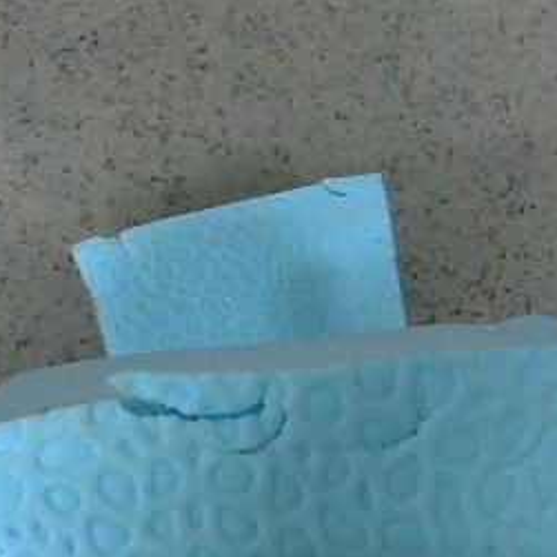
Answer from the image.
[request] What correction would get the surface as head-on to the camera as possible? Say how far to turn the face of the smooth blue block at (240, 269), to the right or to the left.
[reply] Turn it 6° to the left
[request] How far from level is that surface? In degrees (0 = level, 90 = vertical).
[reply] 5°
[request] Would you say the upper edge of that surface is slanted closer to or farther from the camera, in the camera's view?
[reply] Farther from the camera
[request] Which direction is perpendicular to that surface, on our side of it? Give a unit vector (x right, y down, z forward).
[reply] x=0.14, y=-0.26, z=-0.96
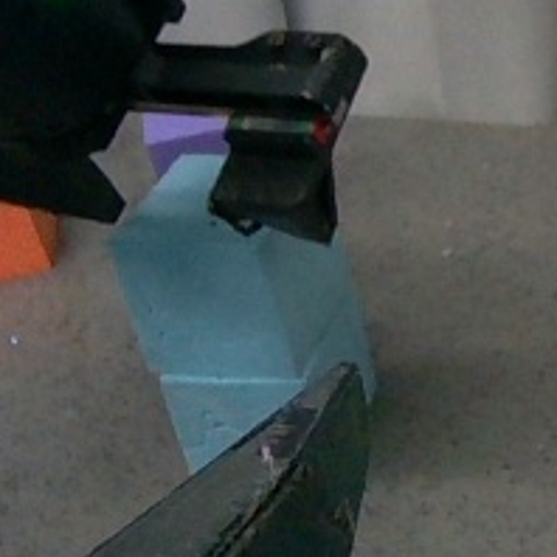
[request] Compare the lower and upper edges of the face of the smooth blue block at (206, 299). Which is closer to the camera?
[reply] The upper edge
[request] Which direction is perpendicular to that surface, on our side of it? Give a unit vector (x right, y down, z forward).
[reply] x=-0.31, y=0.65, z=-0.70
